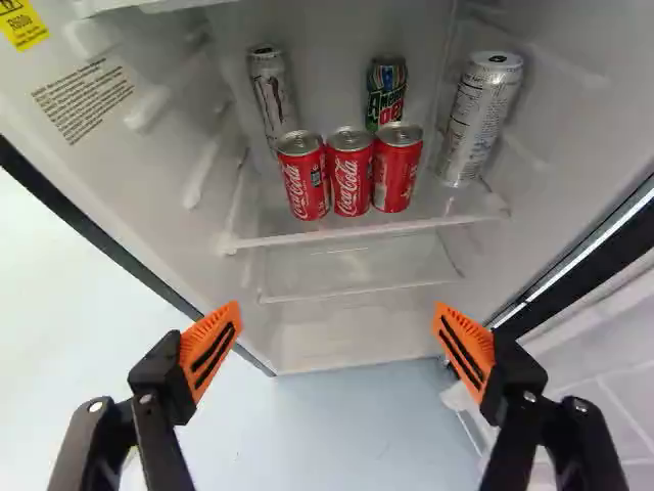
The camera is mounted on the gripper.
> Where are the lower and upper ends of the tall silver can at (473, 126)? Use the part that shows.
(452, 187) and (499, 50)
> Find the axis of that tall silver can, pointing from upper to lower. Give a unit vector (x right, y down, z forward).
[0.11, 0.64, 0.76]
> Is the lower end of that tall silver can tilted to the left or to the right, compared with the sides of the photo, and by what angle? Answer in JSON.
{"direction": "left", "degrees": 19}
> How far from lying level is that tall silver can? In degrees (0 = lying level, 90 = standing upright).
88 degrees
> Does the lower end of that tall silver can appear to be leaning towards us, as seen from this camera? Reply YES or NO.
NO
